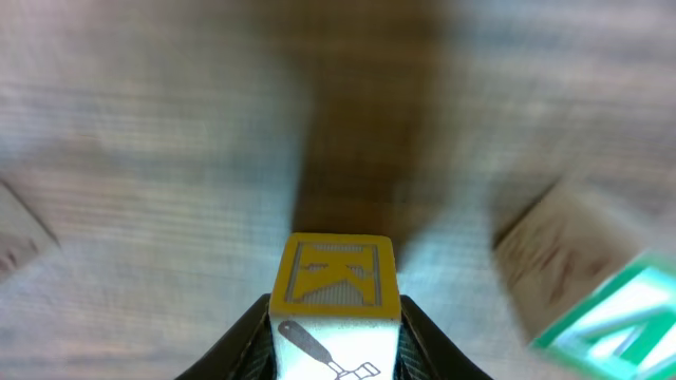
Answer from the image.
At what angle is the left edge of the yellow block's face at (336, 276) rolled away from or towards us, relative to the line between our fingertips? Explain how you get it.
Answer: Normal (right, down, forward): [0.00, -0.82, -0.57]
Line between the fingertips: [1.00, 0.01, 0.00]
Result: 0°
